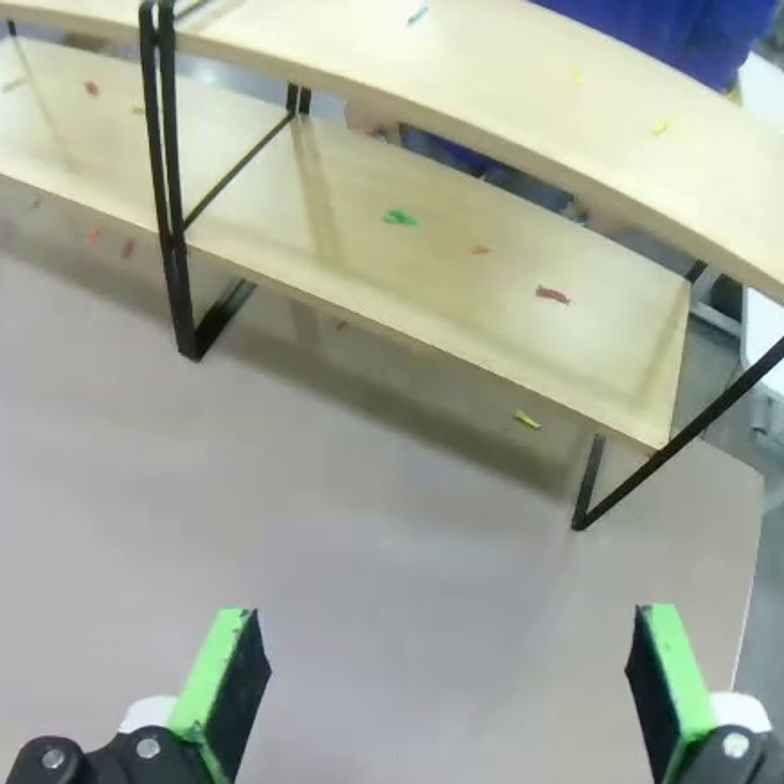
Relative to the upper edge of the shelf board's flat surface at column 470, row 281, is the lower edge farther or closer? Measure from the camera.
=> closer
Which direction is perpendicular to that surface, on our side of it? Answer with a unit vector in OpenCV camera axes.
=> (0.16, -0.51, -0.85)
